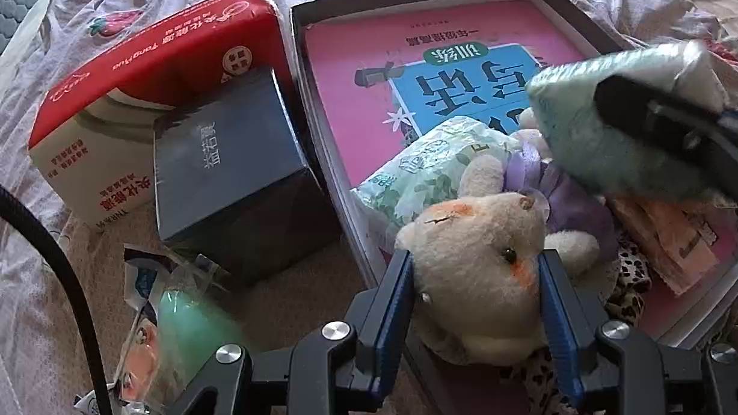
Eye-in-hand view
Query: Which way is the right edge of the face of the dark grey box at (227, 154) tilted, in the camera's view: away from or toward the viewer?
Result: Toward the viewer.
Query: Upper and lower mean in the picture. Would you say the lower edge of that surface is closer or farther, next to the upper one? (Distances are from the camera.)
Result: Closer.
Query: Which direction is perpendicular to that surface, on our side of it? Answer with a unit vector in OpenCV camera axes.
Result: x=-0.15, y=-0.44, z=-0.88
